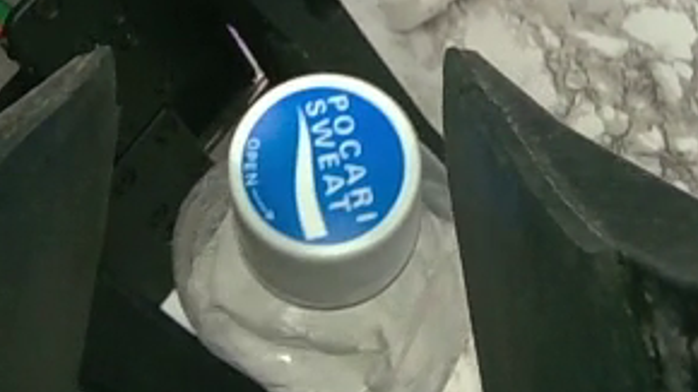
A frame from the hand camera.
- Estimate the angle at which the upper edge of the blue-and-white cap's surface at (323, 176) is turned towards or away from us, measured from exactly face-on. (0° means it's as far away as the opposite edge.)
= 13 degrees away
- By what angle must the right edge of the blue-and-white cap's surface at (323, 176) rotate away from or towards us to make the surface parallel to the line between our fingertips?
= turn it 2 degrees towards us
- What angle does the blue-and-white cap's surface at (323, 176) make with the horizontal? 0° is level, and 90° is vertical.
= 25 degrees
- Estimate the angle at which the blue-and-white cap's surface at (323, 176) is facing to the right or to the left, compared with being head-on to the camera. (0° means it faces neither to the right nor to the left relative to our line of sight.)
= 2 degrees right
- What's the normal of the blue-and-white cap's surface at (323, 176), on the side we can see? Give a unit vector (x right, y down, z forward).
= (0.05, -0.20, -0.98)
